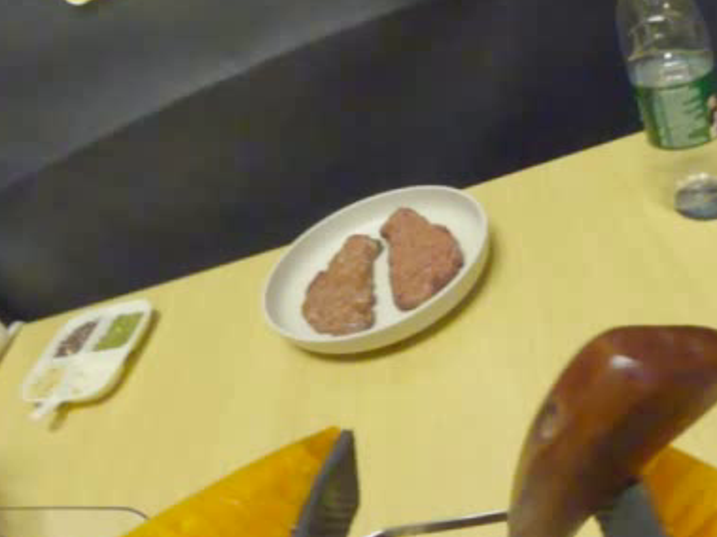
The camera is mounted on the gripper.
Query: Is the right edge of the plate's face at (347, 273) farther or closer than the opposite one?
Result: Closer.
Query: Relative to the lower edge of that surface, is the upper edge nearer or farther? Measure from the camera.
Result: Farther.
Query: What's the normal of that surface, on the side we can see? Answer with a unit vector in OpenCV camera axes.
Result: (-0.46, -0.72, -0.52)
